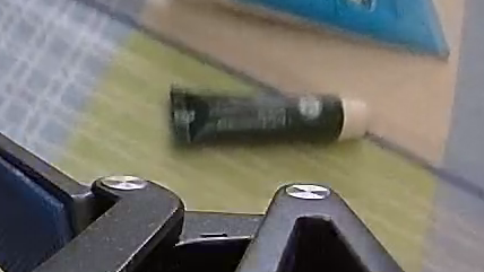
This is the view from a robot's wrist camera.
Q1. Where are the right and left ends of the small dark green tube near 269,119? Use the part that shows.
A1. 370,117 and 166,120

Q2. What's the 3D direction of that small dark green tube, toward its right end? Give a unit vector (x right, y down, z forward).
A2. [0.95, 0.02, 0.31]

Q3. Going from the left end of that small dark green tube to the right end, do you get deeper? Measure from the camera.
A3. Yep.

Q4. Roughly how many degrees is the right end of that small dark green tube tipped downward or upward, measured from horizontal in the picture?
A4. Up by 1 degree.

